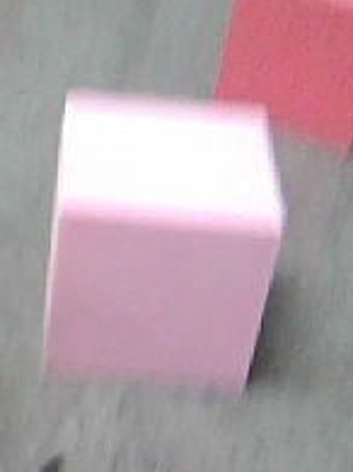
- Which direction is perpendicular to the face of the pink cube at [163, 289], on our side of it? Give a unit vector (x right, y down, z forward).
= (0.05, 0.55, -0.83)
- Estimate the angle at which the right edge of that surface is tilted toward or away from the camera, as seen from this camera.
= away from the camera by 3°
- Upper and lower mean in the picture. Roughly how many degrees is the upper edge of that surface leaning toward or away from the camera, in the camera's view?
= toward the camera by 36°
